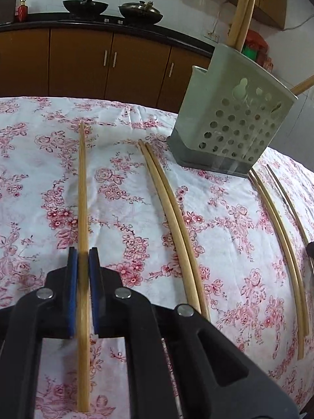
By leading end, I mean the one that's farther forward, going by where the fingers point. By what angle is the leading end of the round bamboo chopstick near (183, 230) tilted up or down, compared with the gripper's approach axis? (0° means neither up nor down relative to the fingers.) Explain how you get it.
Ends: upper (147, 142); lower (207, 322)
Axis, lower to upper (right, down, forward): x=-0.26, y=-0.80, z=0.55
Fingers: x=-0.36, y=-0.28, z=0.89
Result: 36 deg up
